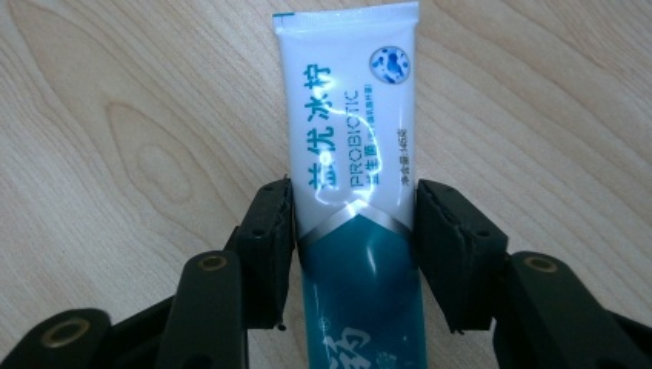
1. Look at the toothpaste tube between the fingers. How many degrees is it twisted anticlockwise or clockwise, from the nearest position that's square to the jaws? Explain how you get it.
Ends: upper (343, 7); lower (362, 368)
Axis, lower to upper (right, down, forward): x=-0.05, y=-1.00, z=0.09
Fingers: x=-0.01, y=-0.31, z=0.95
Result: anticlockwise by 3 degrees
